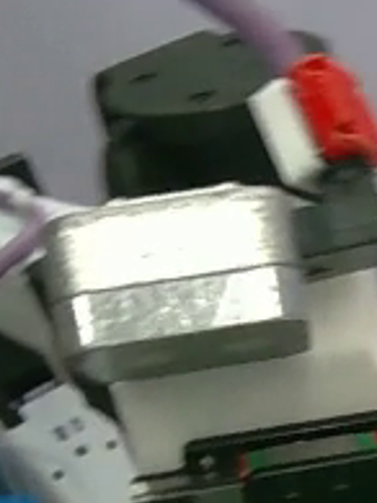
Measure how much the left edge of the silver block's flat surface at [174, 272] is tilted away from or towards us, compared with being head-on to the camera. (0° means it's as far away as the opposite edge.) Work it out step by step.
Normal (right, down, forward): [-0.10, -0.27, -0.96]
Result: Away by 7°

